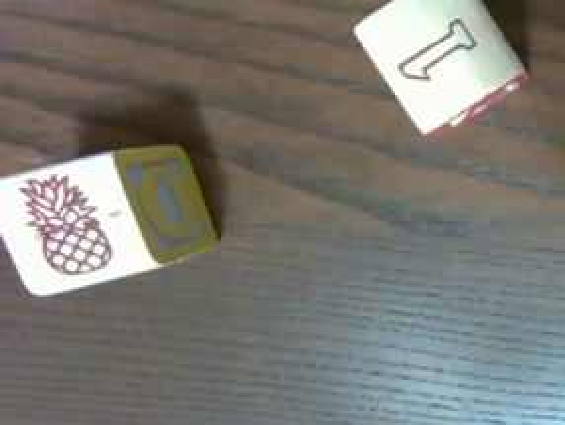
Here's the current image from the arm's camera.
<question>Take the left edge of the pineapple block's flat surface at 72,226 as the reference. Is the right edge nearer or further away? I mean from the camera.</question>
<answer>nearer</answer>
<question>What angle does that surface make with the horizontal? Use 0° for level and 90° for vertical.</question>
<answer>1°</answer>
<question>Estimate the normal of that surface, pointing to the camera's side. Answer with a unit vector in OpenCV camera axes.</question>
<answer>(-0.37, 0.14, -0.92)</answer>
